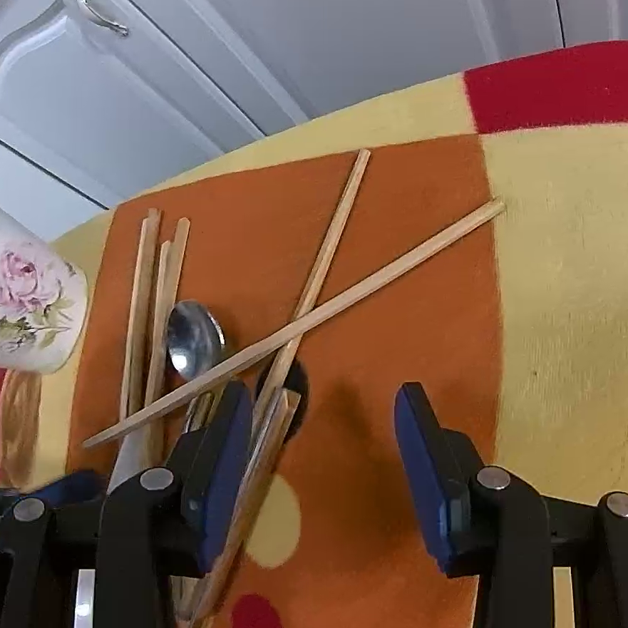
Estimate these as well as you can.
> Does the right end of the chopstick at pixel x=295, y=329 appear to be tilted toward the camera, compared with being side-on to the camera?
Yes.
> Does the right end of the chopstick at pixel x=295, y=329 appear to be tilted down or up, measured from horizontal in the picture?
Up.
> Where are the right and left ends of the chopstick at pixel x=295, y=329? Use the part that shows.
x=503, y=203 and x=85, y=450
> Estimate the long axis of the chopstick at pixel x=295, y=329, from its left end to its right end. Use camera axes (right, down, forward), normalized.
x=0.83, y=-0.50, z=-0.27
